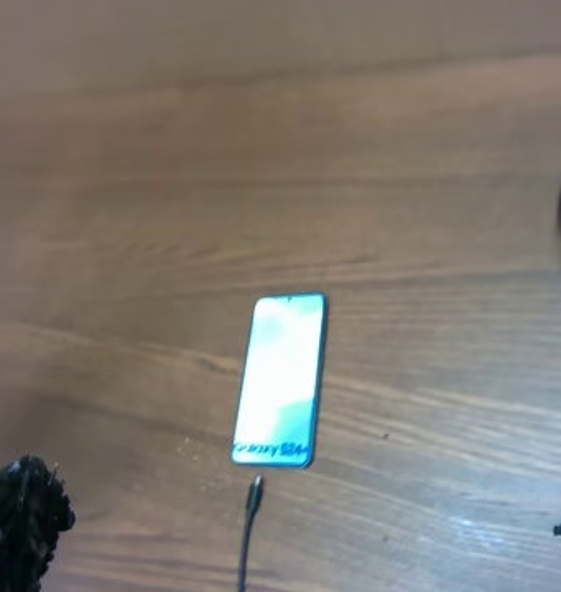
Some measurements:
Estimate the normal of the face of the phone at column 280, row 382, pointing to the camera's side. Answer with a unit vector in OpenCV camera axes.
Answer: x=-0.44, y=-0.42, z=-0.80
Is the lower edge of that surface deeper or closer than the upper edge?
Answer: closer
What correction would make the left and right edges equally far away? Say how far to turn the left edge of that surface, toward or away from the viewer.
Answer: turn it toward the viewer by 27 degrees
